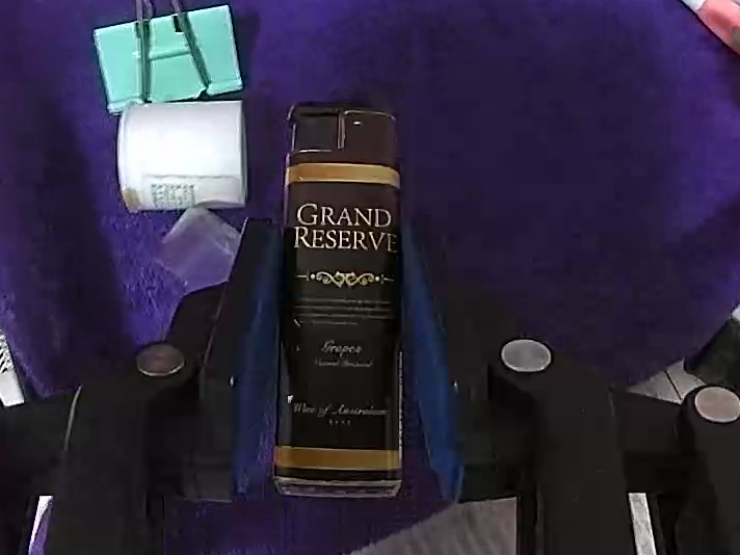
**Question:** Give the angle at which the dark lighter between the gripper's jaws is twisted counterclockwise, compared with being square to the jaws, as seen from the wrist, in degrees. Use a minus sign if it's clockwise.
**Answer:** 0

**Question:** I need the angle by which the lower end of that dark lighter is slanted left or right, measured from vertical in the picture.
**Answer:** 0 degrees

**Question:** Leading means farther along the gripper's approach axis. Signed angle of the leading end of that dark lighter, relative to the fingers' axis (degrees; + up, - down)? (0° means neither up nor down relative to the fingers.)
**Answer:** 46

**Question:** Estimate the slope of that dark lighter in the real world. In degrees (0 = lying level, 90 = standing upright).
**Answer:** 5 degrees

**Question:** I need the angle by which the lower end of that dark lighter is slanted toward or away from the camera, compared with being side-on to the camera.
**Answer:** 9 degrees toward the camera

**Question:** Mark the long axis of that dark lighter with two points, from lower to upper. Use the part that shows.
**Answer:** column 340, row 497 and column 339, row 104

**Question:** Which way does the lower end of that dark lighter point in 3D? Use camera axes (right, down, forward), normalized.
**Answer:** (0.02, 0.98, -0.18)

